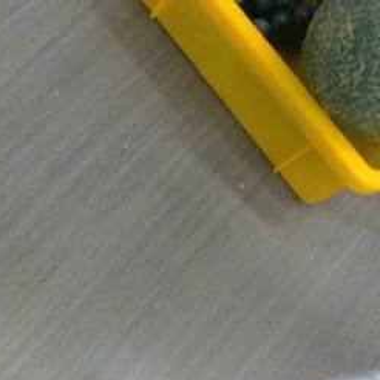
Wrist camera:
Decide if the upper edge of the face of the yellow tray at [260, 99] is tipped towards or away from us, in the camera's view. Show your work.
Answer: Normal (right, down, forward): (-0.73, 0.53, -0.43)
Result: towards
